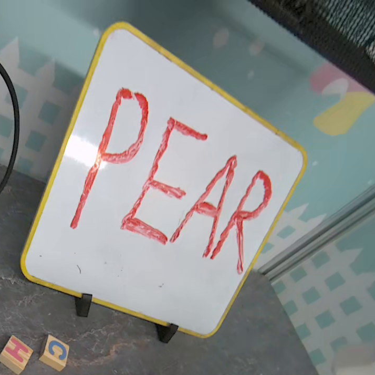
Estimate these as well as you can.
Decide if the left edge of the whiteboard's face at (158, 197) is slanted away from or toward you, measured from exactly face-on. Toward
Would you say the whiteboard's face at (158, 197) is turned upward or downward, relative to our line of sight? Down
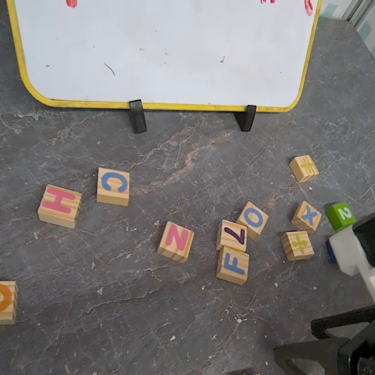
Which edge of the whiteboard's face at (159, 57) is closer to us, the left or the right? Left
